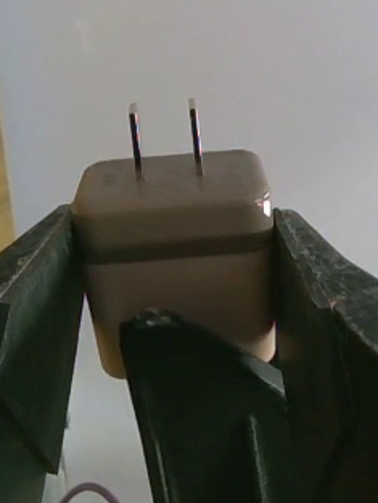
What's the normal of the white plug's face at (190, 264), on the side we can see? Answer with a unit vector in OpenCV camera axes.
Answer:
x=-0.04, y=0.55, z=-0.84
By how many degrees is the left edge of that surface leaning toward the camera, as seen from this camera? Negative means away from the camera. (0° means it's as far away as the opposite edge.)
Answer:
-3
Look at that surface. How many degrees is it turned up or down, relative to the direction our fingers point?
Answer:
27° up.
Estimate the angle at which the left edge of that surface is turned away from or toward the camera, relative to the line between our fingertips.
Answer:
1° away.
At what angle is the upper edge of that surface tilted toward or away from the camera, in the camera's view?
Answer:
34° toward.
